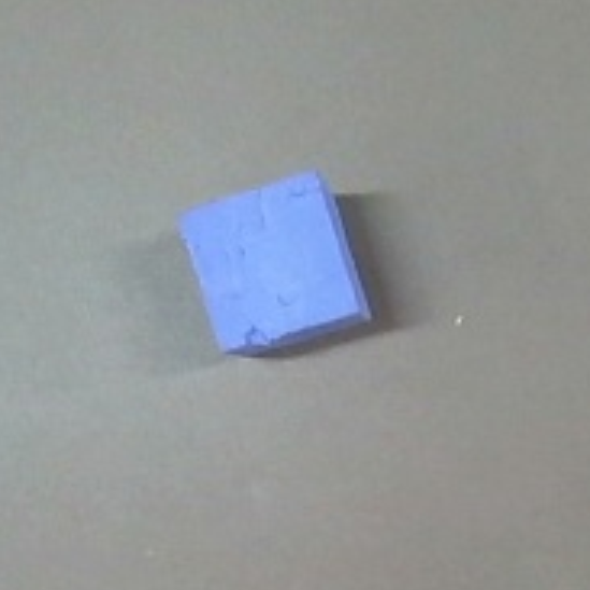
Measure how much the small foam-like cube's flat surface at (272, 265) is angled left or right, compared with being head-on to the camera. 10 degrees left
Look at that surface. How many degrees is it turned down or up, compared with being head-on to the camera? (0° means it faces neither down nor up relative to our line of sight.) 4 degrees up
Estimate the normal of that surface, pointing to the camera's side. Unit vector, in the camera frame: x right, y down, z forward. x=-0.15, y=-0.05, z=-0.99
